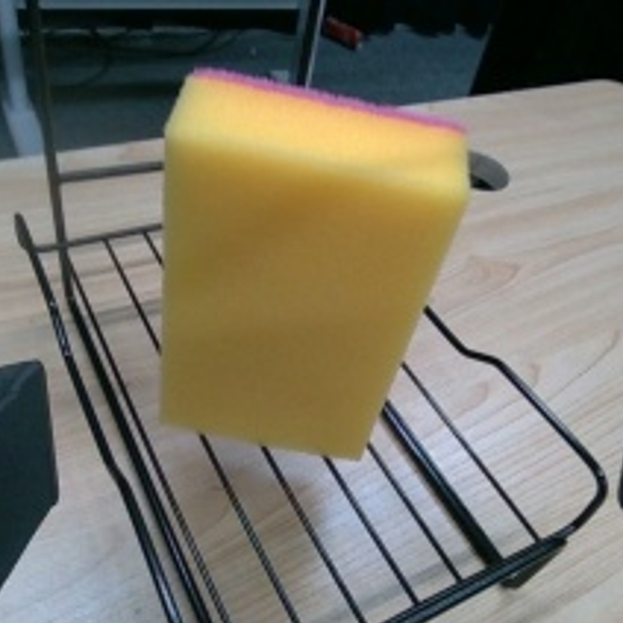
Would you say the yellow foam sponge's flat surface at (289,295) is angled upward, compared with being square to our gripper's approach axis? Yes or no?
No

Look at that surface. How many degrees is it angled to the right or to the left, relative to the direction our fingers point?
Left by 5°

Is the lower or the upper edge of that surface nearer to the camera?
Upper

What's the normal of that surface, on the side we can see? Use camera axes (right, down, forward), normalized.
[-0.05, 0.66, -0.75]

